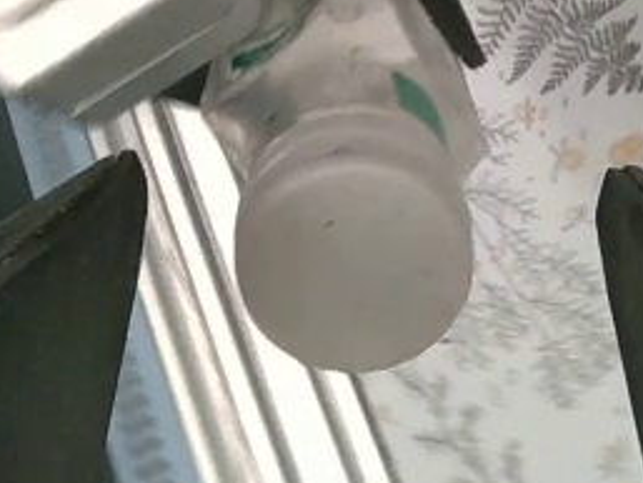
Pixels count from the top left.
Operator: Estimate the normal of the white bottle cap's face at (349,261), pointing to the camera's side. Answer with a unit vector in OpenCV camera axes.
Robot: (0.01, 0.42, -0.91)
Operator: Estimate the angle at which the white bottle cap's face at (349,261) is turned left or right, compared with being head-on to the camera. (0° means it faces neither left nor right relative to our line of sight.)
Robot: 2° right
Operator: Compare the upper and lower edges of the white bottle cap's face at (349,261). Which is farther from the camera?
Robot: Lower
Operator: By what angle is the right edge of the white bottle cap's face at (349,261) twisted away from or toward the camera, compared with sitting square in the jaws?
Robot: 4° away
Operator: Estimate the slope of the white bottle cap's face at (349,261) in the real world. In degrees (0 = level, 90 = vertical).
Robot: 34°
